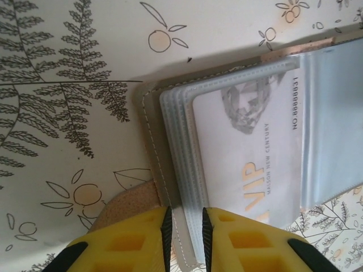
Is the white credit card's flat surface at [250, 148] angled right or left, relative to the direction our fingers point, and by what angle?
Right by 22 deg.
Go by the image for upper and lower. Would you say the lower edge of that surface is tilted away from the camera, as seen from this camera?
Yep.
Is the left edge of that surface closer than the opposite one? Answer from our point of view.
Yep.
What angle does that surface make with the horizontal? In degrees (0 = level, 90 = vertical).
1 deg.
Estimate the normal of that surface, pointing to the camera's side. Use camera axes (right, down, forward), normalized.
[0.36, 0.28, -0.89]
